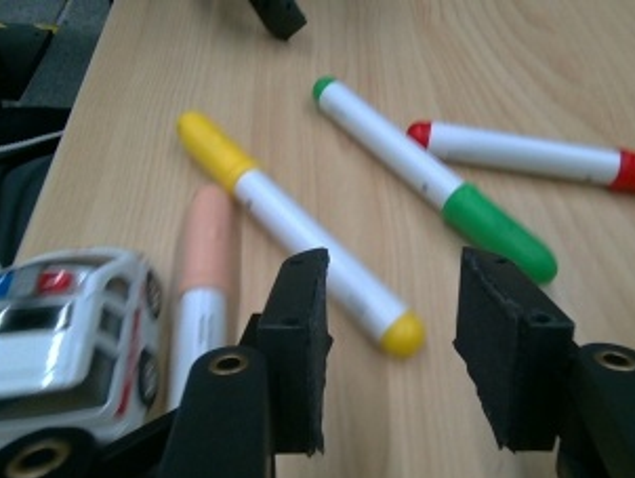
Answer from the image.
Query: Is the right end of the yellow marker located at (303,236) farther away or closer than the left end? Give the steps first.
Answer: Ends: right (421,345); left (177,118)
Axis, left to right (right, down, forward): (0.67, 0.62, -0.41)
Result: closer
